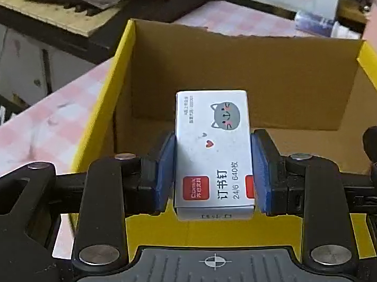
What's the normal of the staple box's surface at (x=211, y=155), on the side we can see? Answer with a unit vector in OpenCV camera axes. (-0.06, -0.52, -0.85)
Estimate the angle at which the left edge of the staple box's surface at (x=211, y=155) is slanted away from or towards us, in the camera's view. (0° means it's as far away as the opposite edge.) 1 deg away
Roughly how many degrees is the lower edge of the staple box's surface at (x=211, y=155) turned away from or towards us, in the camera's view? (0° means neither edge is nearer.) 29 deg towards
